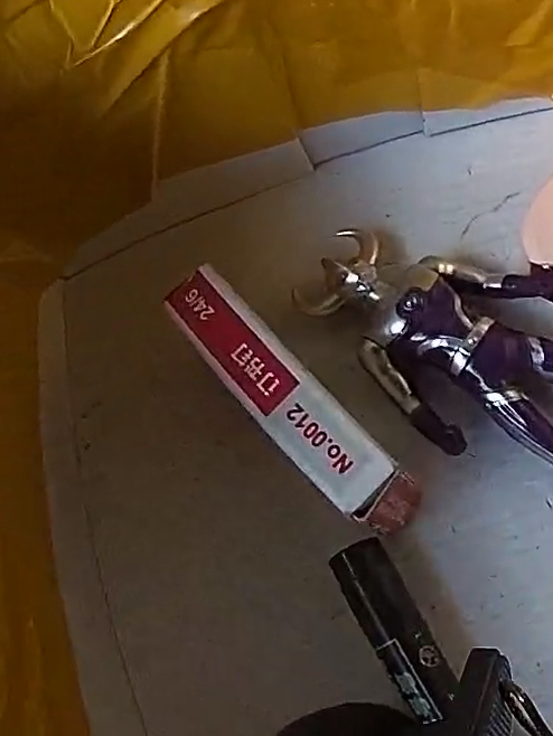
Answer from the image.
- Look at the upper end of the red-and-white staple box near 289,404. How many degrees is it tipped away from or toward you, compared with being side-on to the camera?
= Away from me by 24°
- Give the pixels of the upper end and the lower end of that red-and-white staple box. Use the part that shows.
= 181,279 and 403,525
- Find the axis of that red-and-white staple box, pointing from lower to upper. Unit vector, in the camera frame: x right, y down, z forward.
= [-0.62, -0.66, 0.43]
